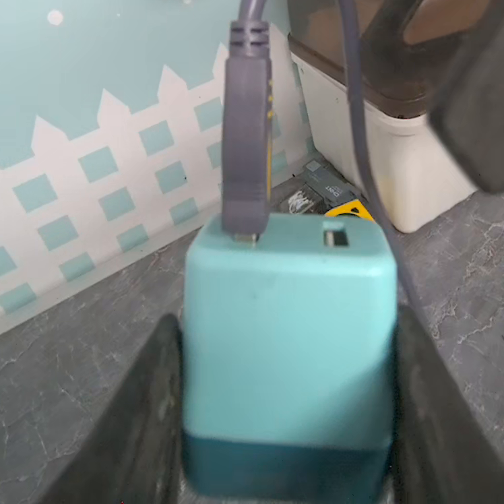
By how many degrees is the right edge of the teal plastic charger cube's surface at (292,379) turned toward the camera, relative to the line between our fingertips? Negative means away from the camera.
3
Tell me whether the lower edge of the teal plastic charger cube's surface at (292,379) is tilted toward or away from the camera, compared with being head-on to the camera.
Away
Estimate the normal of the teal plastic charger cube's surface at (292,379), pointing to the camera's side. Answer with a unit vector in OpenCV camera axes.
[-0.11, 0.31, -0.94]
